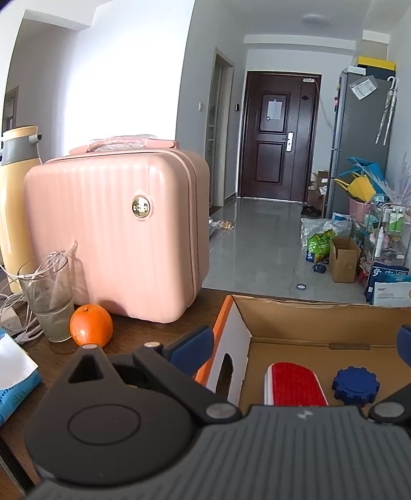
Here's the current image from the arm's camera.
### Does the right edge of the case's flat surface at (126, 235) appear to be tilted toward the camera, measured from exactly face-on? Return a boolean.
True

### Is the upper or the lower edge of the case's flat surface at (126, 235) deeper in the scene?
The lower edge

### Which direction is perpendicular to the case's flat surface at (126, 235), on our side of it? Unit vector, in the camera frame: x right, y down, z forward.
[-0.28, 0.38, -0.88]

